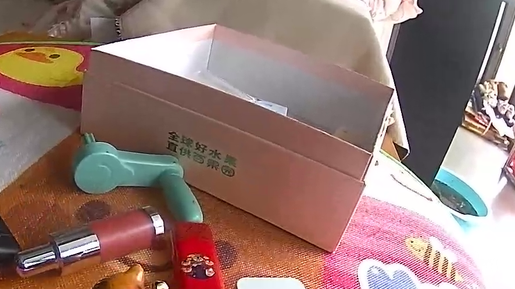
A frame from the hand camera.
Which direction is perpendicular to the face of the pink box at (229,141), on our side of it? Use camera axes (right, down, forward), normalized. (-0.35, 0.26, -0.90)
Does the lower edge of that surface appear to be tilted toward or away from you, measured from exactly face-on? Away.
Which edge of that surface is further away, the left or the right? Left.
